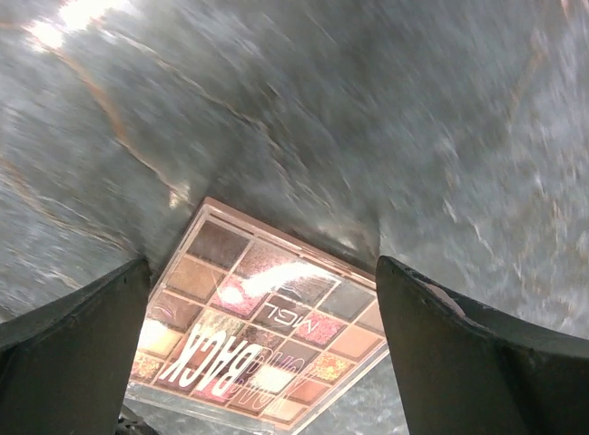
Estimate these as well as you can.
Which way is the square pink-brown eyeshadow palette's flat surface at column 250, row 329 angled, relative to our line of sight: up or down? down
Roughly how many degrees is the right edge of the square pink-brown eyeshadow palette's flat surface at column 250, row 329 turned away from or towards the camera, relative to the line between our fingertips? 3 deg away from the camera
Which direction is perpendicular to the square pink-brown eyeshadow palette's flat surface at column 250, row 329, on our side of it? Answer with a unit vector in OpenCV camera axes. [0.11, 0.53, -0.84]
